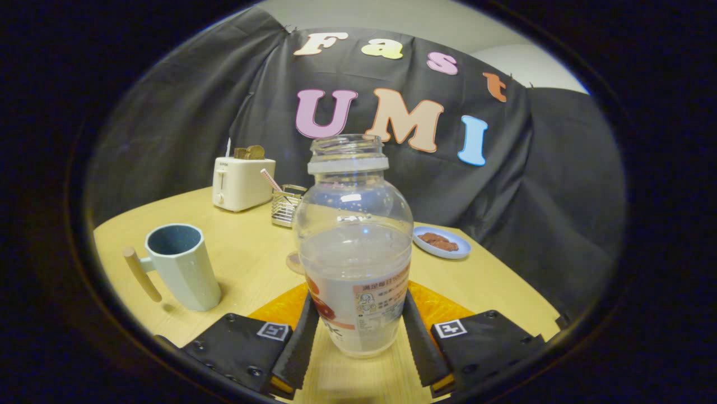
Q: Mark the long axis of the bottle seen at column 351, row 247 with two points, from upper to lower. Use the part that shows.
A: column 344, row 134 and column 364, row 357
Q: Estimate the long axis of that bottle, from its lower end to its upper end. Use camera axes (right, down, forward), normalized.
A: [-0.06, -1.00, 0.00]
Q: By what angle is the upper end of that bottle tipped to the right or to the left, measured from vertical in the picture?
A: To the left by 5 degrees
